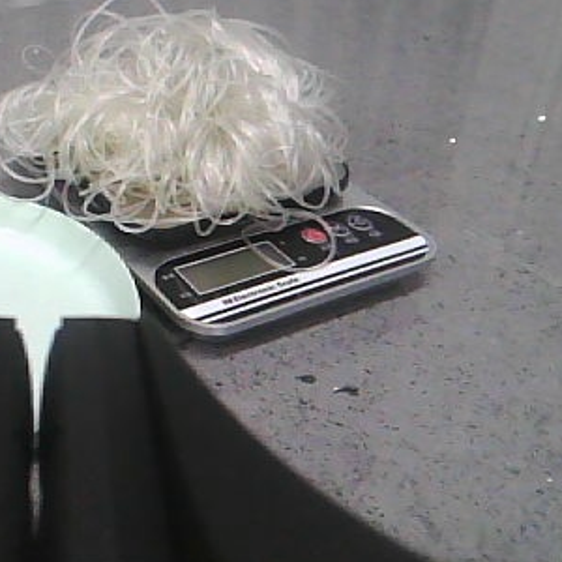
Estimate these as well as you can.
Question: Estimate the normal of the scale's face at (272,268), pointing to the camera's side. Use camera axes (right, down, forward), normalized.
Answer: [0.16, -0.79, -0.59]

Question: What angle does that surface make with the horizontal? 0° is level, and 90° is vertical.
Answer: 2°

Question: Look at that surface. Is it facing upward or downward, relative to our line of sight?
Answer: upward

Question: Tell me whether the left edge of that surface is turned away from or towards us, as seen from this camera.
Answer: towards us

